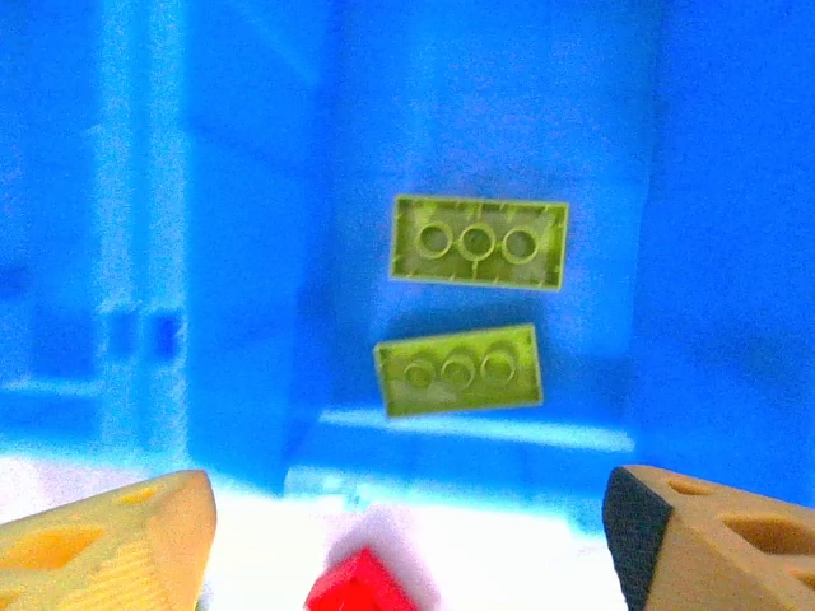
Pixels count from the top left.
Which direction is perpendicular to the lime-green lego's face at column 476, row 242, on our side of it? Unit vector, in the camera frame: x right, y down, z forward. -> [-0.13, 0.16, -0.98]
